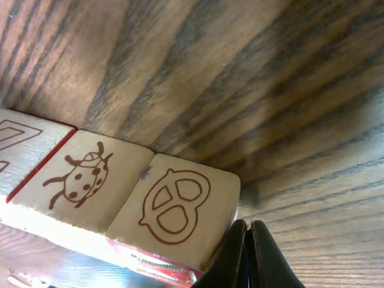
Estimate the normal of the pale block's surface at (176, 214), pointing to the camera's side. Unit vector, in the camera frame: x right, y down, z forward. x=-0.10, y=-0.51, z=-0.85
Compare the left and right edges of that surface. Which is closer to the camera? right
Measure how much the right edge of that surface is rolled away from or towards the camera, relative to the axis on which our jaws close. away by 4 deg
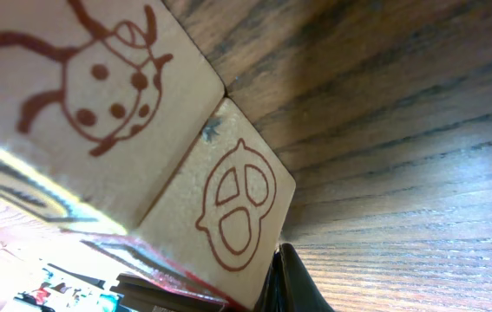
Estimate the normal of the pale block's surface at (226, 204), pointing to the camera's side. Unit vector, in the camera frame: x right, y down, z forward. x=0.70, y=-0.06, z=-0.71
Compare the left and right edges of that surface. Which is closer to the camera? left
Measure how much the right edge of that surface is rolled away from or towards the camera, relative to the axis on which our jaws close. away by 51 deg
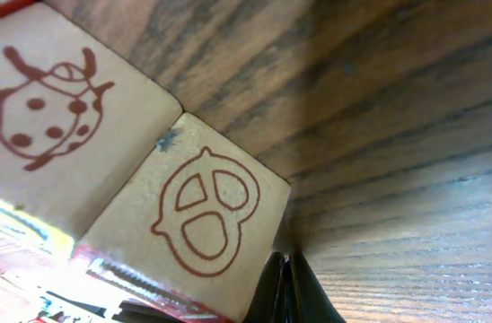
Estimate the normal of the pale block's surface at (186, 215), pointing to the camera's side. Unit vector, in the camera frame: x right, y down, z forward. x=0.50, y=-0.33, z=-0.80
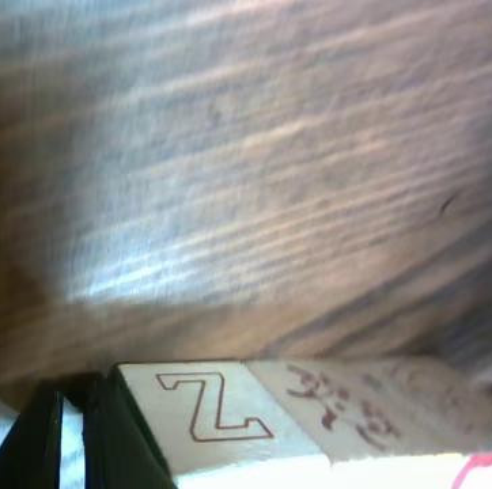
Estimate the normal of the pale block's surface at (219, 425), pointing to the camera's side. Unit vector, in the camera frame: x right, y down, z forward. x=0.24, y=-0.92, z=-0.29
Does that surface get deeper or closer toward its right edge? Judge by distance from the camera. deeper
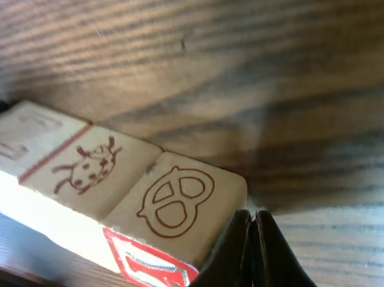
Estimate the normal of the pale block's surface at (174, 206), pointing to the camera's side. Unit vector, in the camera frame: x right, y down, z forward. x=-0.11, y=-0.69, z=-0.72
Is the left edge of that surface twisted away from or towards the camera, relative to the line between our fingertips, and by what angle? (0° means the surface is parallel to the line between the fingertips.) towards by 1 deg
